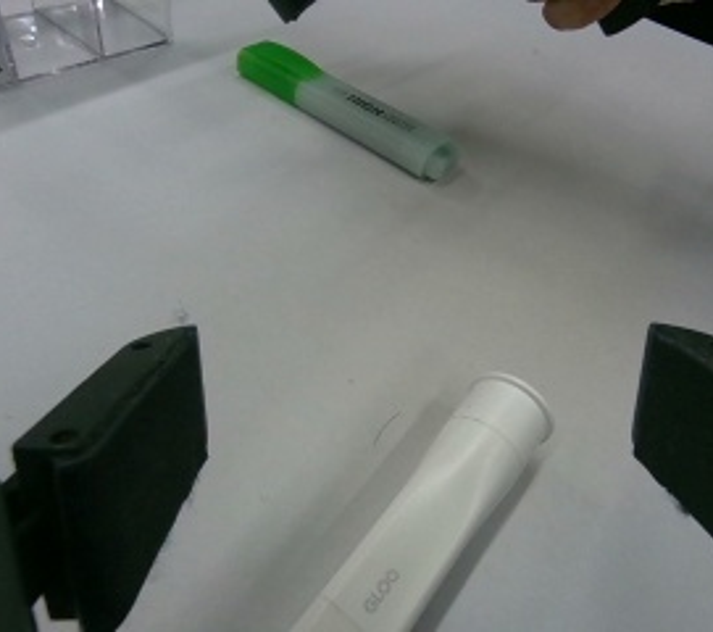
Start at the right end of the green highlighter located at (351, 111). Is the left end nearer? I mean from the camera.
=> no
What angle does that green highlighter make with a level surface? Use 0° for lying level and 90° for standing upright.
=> 0 deg
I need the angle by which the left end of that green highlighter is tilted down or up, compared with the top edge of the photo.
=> 30 deg up
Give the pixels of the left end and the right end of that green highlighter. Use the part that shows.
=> (242, 47) and (451, 170)
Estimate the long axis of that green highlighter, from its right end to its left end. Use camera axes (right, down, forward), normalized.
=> [-0.77, -0.56, 0.32]
